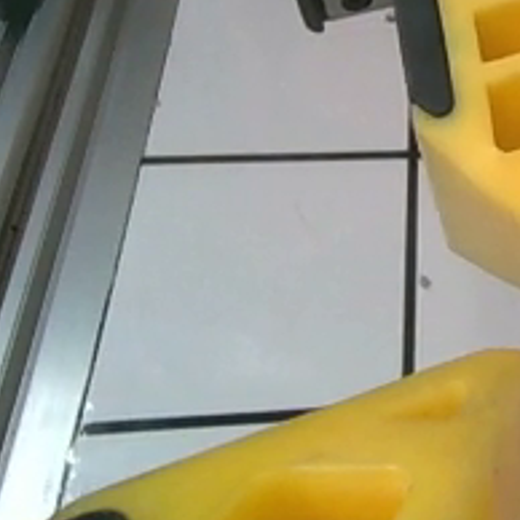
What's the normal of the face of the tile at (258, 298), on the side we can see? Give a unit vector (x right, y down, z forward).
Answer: x=-0.14, y=-0.50, z=-0.85
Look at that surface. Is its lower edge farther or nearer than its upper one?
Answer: Nearer.
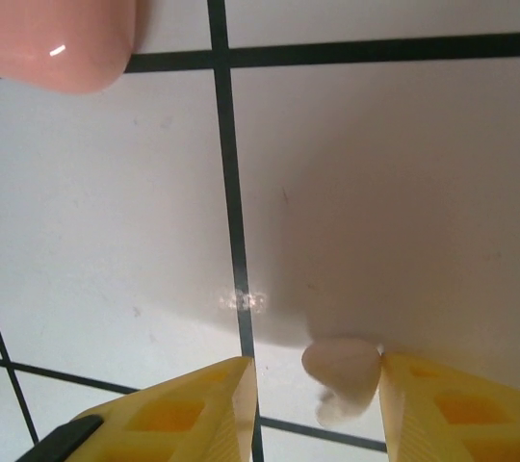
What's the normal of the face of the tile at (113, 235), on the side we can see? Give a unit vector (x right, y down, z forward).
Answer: x=-0.38, y=0.33, z=-0.86
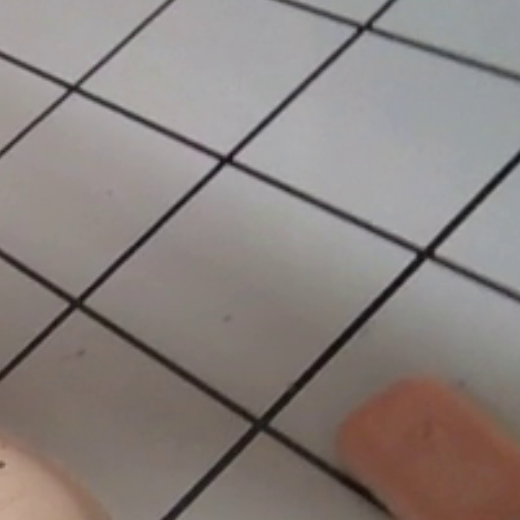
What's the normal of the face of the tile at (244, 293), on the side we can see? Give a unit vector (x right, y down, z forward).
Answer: x=-0.08, y=-0.62, z=-0.78
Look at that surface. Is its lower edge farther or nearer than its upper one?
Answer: Nearer.
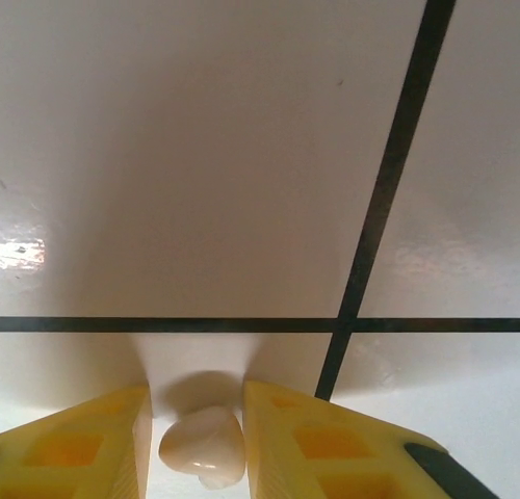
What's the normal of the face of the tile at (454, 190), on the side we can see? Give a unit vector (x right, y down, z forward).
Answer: x=0.17, y=0.52, z=-0.83
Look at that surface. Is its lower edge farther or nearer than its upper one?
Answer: Farther.
